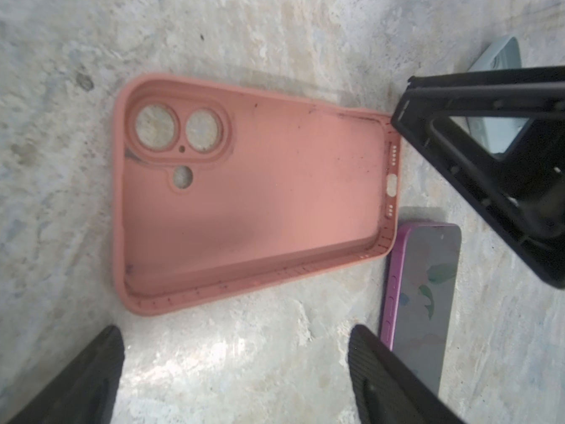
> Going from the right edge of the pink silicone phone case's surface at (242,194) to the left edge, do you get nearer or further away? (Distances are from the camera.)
Nearer.
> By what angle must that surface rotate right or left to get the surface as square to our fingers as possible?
Turn it 31° left.
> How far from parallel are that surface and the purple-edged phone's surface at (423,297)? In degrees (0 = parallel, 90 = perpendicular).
2°.
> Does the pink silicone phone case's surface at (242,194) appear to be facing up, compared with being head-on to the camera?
Nope.
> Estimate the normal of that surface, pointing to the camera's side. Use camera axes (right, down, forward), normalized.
x=0.63, y=0.17, z=-0.76
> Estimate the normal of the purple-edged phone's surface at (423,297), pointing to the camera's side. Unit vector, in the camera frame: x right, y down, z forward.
x=0.62, y=0.20, z=-0.76
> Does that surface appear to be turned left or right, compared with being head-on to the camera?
Right.
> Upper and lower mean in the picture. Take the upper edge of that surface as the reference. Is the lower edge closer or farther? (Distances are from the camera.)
Farther.
